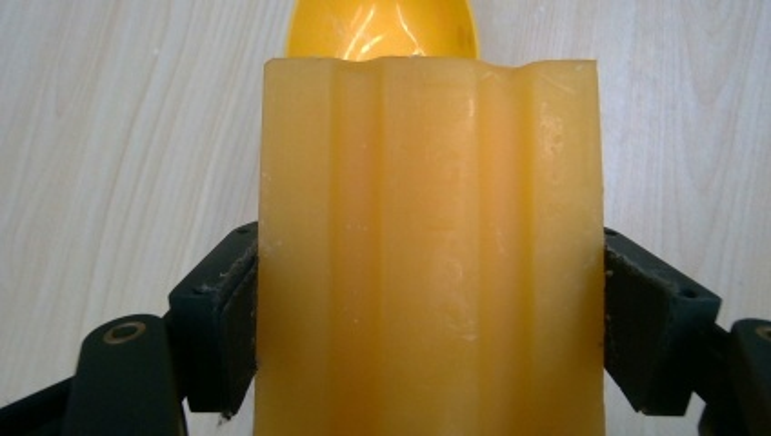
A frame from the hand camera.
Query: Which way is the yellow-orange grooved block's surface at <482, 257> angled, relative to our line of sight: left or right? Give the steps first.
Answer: Normal (right, down, forward): [0.08, -0.02, -1.00]
Result: Right
